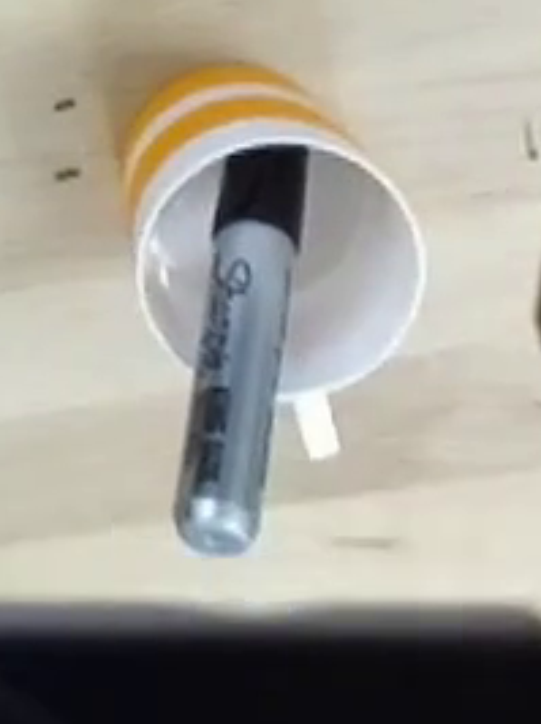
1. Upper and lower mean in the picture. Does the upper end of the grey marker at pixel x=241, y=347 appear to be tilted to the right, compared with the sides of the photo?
yes
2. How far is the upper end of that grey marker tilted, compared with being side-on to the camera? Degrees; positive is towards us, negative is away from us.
-32
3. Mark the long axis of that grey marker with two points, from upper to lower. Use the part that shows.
x=272, y=144 and x=209, y=555
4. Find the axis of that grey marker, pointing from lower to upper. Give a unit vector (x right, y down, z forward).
(0.14, -0.84, 0.52)
